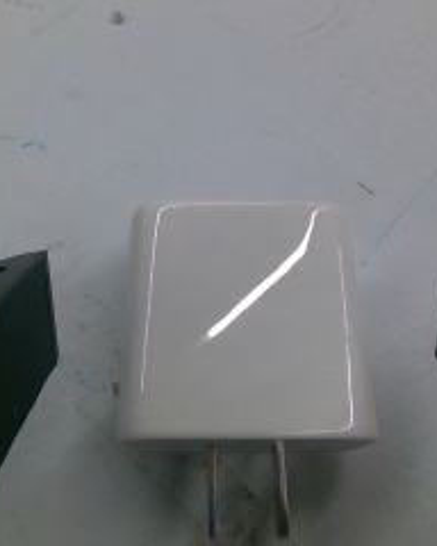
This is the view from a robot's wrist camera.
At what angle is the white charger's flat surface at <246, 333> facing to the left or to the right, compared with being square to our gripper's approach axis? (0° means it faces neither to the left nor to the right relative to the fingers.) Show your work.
Normal (right, down, forward): [0.02, -0.43, -0.90]
Fingers: [-0.03, -0.30, 0.95]
Result: Left by 1 degree.
